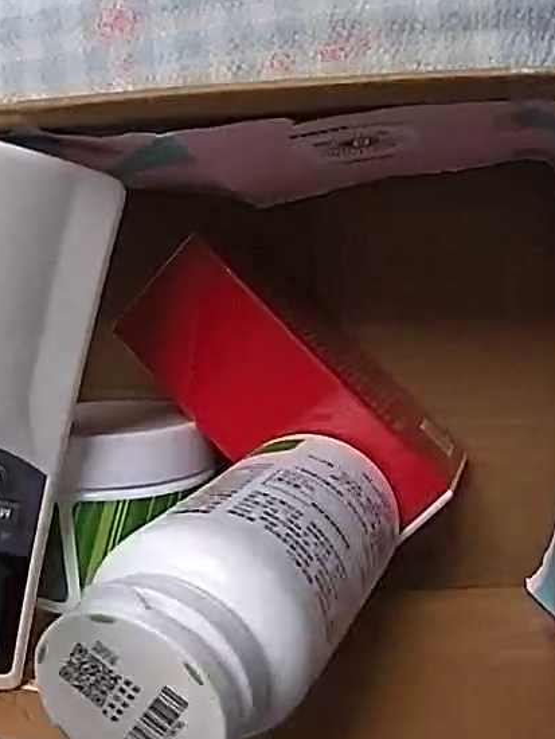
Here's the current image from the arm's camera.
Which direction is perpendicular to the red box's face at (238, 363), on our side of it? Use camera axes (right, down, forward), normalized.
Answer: [-0.36, 0.15, -0.92]
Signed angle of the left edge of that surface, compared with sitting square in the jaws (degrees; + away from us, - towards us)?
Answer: 20
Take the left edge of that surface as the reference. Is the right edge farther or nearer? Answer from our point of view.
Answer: Nearer.
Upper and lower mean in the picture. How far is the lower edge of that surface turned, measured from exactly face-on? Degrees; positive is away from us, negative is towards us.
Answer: 9
